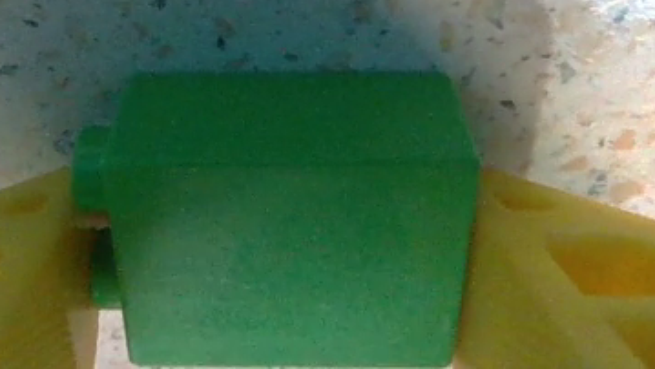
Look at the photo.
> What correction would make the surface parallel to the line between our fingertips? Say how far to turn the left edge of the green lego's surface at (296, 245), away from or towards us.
0°
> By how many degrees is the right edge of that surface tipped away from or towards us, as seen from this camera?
Away by 2°
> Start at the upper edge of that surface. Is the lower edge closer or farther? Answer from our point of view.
Farther
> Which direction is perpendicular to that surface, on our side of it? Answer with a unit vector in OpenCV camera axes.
[0.07, 0.66, -0.75]
